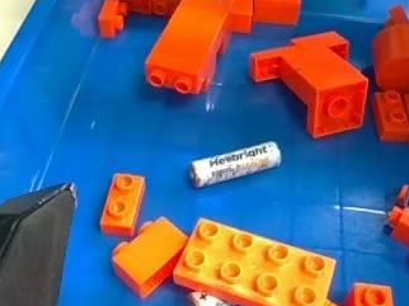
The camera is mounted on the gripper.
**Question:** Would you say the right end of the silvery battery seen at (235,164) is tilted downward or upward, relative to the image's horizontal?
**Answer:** Upward

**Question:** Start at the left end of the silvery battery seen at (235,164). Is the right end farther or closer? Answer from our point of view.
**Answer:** Farther

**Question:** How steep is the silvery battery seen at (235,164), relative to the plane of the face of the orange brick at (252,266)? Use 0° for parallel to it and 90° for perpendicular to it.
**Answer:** 4 deg

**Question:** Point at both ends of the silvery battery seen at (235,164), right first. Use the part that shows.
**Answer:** (279,152) and (190,175)

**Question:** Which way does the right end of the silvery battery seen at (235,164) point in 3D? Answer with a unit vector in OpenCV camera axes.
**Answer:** x=0.92, y=-0.23, z=0.30

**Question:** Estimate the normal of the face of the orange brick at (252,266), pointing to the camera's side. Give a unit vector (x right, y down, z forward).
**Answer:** x=0.00, y=-0.68, z=-0.74

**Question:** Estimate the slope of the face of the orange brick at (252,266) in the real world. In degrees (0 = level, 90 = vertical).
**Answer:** 3 deg

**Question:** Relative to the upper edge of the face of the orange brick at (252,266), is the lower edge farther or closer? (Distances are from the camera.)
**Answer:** Closer

